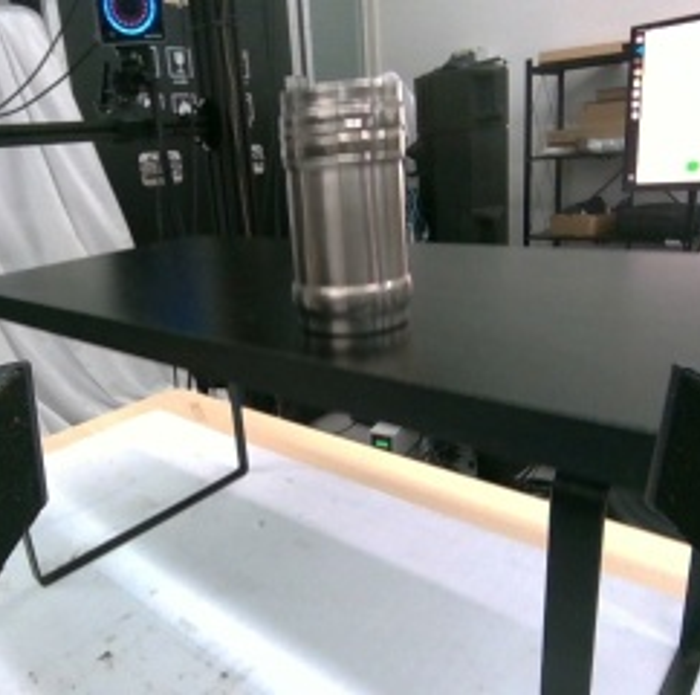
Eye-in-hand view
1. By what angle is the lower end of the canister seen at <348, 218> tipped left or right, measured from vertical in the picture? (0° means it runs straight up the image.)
3° right.
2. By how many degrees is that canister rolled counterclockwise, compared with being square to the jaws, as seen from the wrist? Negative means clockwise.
5
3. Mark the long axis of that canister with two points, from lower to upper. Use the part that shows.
<355, 352> and <342, 73>
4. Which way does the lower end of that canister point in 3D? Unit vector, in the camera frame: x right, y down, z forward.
x=0.04, y=0.95, z=0.30
